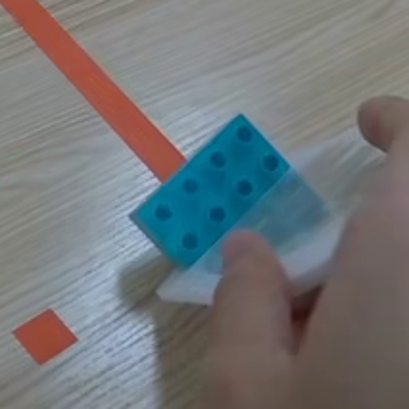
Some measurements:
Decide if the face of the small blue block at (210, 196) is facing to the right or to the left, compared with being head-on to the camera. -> right
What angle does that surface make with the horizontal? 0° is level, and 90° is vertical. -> 26°
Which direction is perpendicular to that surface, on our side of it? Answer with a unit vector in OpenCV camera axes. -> (0.34, -0.19, -0.92)
